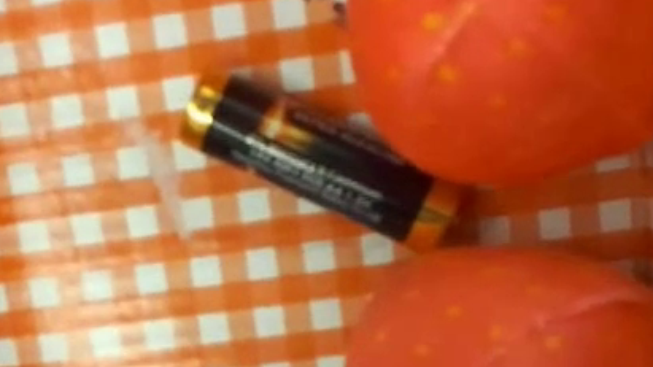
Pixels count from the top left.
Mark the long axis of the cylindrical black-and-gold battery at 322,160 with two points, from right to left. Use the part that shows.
449,225 and 192,94
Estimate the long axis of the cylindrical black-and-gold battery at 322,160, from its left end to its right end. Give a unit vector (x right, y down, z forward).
x=0.89, y=0.45, z=-0.06
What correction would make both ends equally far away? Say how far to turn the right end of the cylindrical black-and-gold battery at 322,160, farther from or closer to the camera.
turn it farther from the camera by 4°
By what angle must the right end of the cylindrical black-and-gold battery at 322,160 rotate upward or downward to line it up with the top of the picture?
turn it up by 27°
